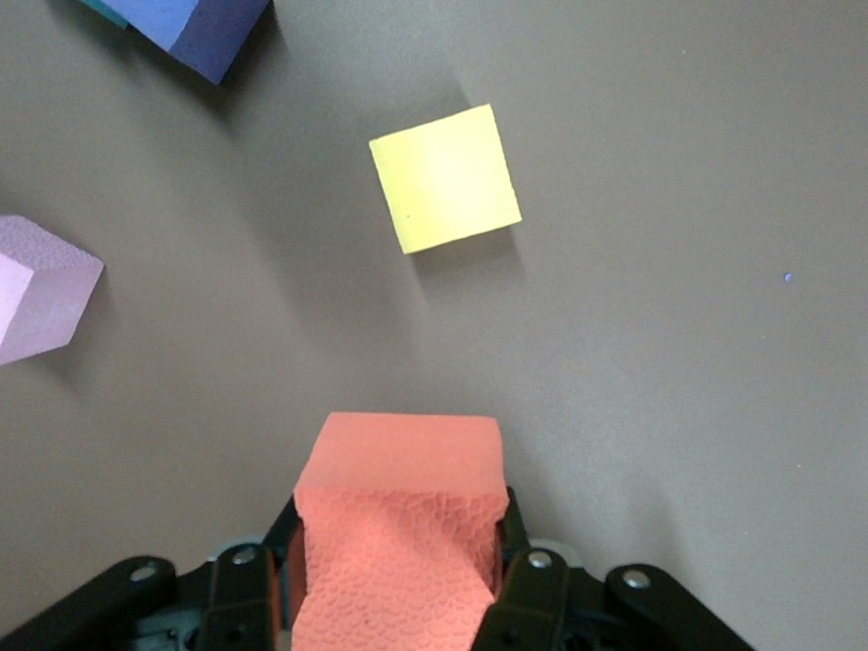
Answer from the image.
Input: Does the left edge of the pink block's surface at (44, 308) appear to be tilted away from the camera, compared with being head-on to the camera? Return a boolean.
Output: false
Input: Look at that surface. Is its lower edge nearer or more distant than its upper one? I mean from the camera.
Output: more distant
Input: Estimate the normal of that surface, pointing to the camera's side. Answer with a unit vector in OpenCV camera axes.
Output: (0.87, 0.49, 0.06)
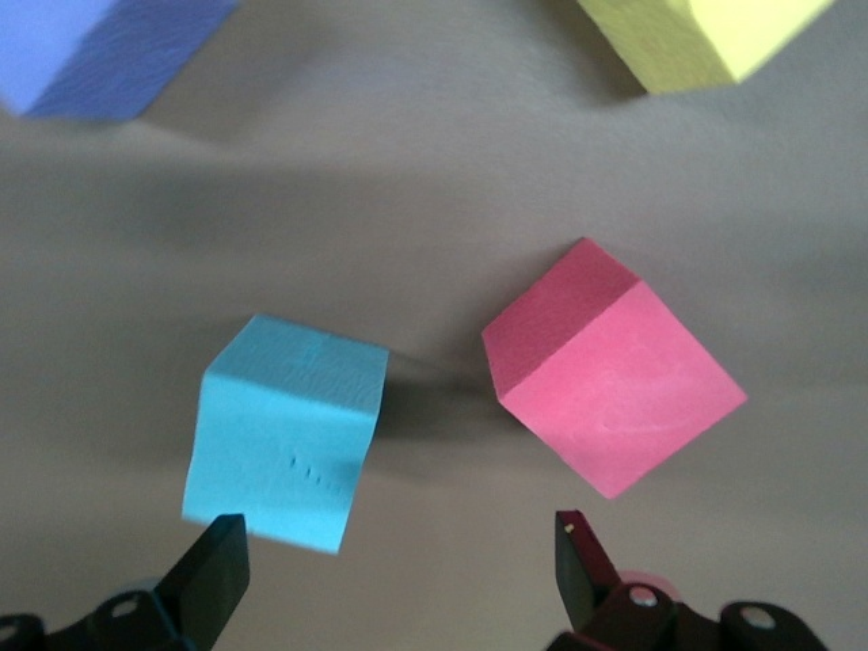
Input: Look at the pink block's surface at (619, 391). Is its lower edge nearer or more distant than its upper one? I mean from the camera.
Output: more distant
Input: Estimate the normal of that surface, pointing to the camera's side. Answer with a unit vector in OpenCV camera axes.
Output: (-0.02, 0.35, -0.94)
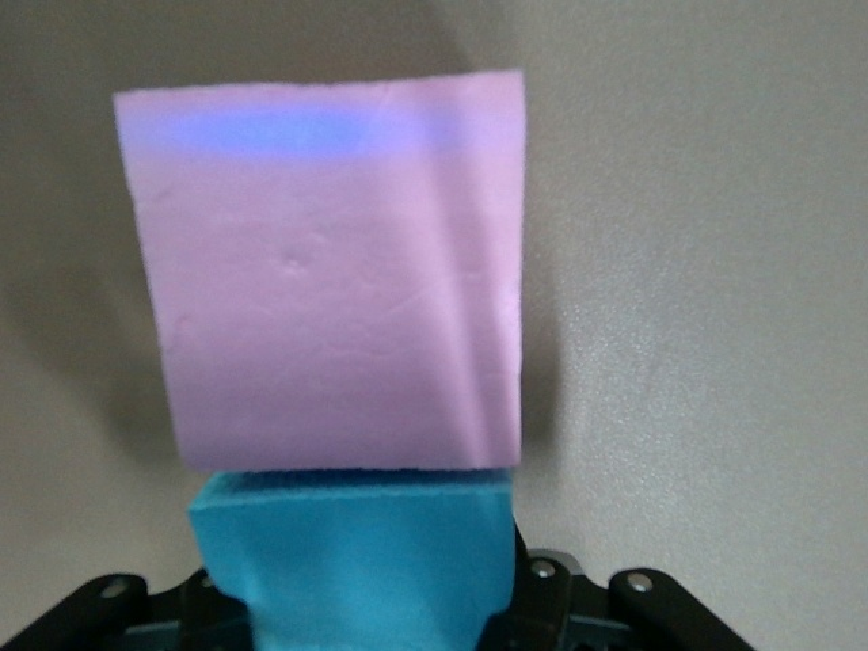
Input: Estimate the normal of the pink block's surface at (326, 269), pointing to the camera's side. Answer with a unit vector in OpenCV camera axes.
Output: (-0.04, 0.24, -0.97)
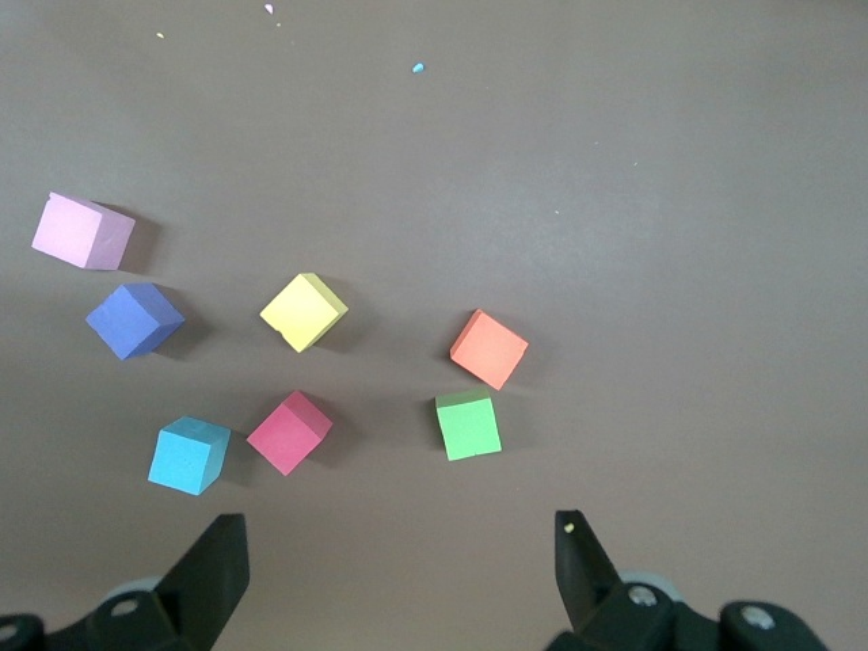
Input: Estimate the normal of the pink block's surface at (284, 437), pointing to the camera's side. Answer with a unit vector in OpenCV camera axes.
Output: (-0.05, 0.10, -0.99)
